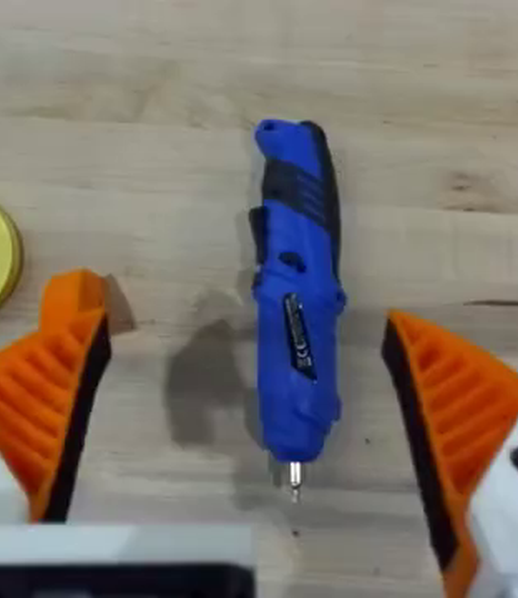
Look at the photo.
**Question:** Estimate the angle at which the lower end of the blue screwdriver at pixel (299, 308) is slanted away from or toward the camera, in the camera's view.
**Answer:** 8 degrees toward the camera

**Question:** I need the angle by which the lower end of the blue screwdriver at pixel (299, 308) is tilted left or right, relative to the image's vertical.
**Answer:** 0 degrees

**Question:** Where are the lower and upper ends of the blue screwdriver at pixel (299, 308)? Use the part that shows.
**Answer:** (297, 500) and (300, 119)

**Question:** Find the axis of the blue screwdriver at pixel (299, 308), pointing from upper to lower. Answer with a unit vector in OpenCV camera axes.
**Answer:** [-0.02, 0.99, -0.13]

